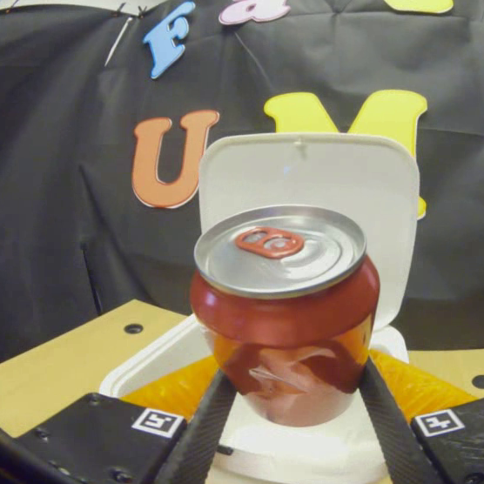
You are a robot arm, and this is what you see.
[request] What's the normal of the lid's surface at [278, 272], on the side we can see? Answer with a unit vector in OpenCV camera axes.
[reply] [-0.18, -0.78, -0.59]
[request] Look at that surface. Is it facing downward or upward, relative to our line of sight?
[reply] Up.
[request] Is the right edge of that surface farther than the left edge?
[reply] No.
